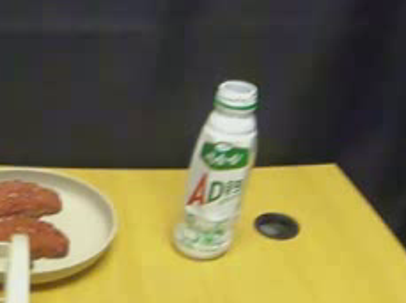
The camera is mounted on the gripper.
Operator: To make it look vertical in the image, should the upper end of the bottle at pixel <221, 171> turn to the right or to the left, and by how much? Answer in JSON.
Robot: {"turn": "left", "degrees": 12}
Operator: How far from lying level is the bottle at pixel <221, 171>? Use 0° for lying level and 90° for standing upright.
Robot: 87 degrees
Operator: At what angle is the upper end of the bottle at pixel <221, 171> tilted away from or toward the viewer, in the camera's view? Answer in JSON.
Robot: {"direction": "toward", "degrees": 25}
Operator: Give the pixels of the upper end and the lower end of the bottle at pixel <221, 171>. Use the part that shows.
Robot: <237, 81> and <198, 260>
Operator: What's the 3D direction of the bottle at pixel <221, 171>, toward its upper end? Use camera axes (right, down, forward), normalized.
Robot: [0.14, -0.92, -0.38]
